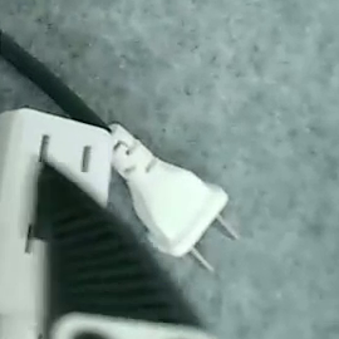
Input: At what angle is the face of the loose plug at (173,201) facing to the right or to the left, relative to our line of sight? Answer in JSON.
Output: {"direction": "right", "degrees": 23}
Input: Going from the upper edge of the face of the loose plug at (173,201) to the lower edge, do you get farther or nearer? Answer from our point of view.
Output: Farther
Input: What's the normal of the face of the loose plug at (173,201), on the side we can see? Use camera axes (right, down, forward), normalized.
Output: [0.37, 0.20, -0.91]
